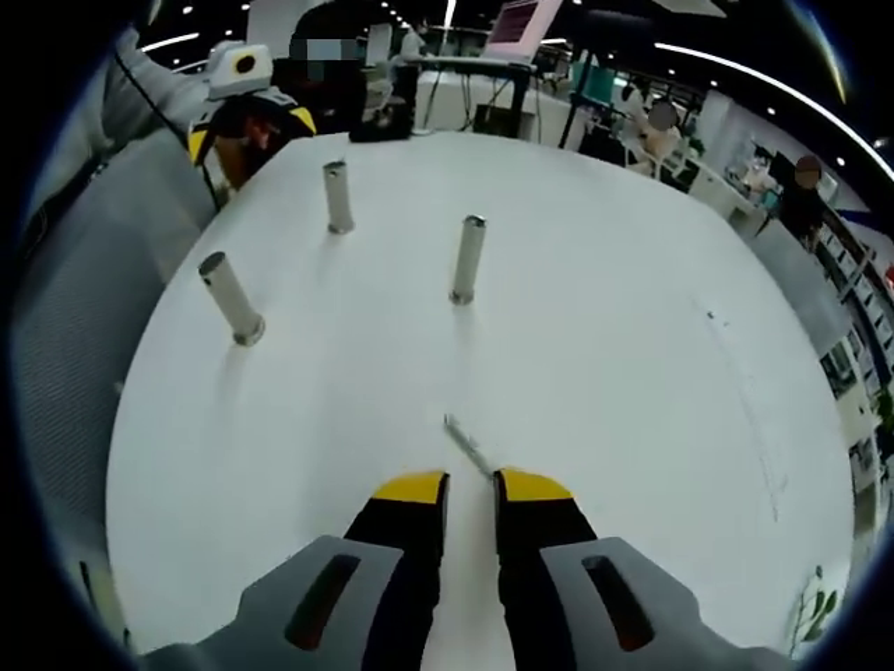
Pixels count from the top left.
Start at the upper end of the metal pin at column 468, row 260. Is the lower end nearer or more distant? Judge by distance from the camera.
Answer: More distant.
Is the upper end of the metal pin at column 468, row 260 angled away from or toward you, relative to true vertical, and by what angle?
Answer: 0°.
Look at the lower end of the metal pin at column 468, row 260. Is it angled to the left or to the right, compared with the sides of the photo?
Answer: To the left.
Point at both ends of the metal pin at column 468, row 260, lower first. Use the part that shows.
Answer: column 460, row 304 and column 476, row 215
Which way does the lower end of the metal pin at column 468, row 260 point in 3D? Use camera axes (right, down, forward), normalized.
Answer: [-0.09, 0.60, 0.80]
